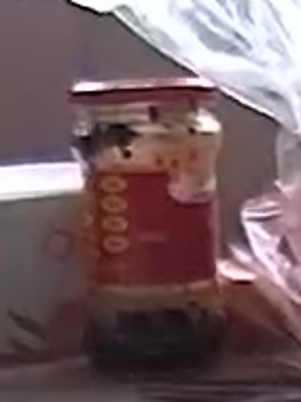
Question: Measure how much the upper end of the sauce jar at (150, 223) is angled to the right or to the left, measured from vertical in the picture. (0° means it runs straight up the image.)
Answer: 2 degrees to the left

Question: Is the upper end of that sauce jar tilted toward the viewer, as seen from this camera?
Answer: yes

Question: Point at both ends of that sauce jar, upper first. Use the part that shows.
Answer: (144, 79) and (156, 368)

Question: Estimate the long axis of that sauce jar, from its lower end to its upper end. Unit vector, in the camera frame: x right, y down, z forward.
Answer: [-0.04, -0.99, -0.13]

